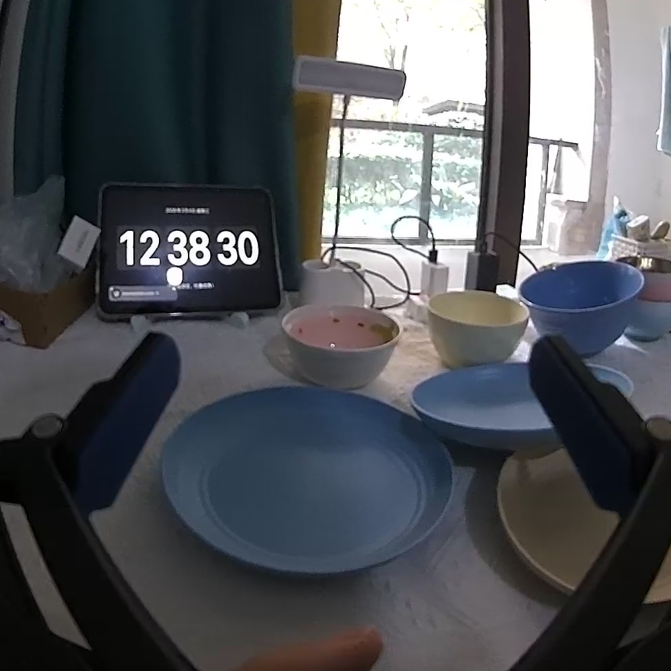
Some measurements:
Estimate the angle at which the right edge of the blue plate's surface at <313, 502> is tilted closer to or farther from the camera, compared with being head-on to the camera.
Farther by 2°
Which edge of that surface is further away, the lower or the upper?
Upper
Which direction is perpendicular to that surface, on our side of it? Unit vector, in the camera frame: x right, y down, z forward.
(0.06, -0.90, -0.44)
